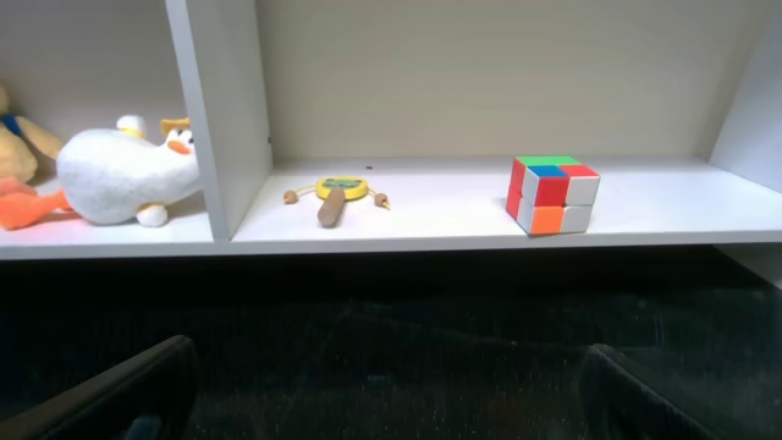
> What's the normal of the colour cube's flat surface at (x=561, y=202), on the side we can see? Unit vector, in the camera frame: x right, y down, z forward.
(0.10, 0.43, -0.90)
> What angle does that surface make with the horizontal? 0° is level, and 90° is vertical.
86 deg
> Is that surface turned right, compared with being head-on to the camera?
yes
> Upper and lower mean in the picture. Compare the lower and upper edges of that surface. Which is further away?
the lower edge
